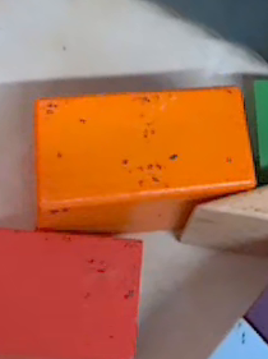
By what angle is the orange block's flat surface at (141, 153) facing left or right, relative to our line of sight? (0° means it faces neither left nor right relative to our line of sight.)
8 degrees right

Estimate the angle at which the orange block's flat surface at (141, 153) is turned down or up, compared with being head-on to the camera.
22 degrees up

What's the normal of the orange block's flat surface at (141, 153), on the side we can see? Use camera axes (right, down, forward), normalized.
(0.12, -0.35, -0.93)

